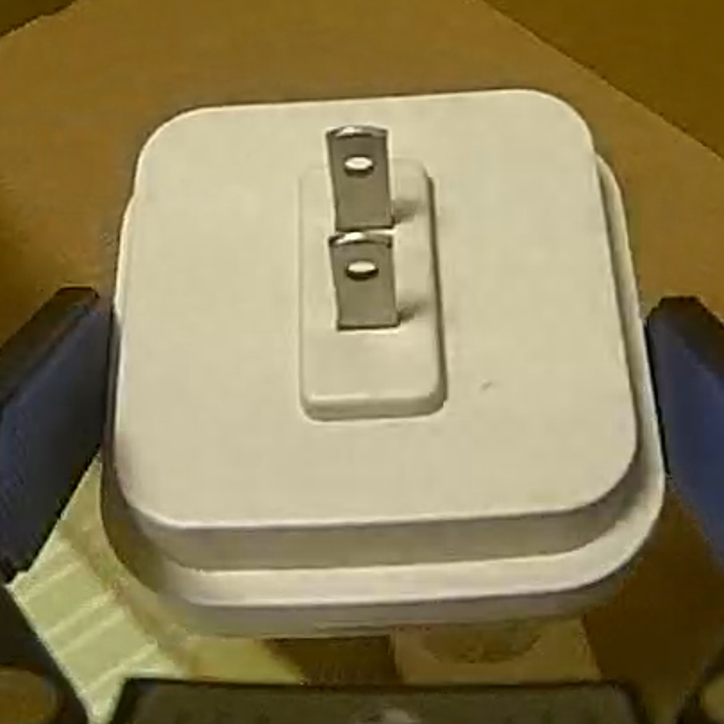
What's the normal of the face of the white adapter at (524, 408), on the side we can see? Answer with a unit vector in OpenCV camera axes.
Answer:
(-0.06, -0.49, -0.87)
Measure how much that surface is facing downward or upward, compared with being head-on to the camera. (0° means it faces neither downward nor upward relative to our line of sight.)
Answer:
upward by 27 degrees
